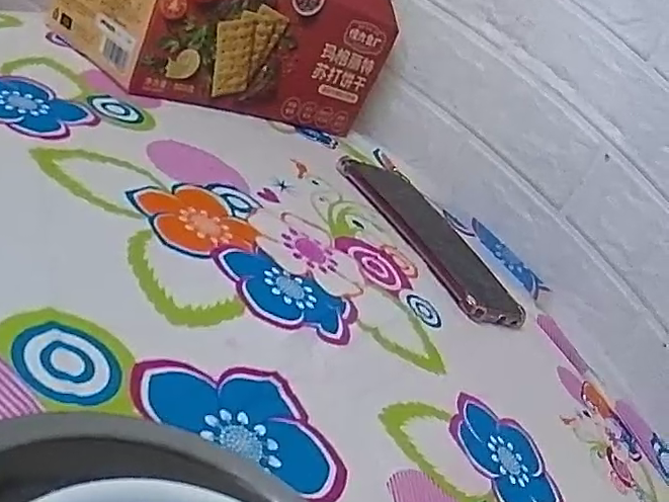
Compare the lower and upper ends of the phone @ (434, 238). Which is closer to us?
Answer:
Lower.
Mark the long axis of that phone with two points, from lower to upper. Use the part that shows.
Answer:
(513, 332) and (348, 151)
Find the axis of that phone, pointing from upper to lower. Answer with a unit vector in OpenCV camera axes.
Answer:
x=0.57, y=0.63, z=-0.53
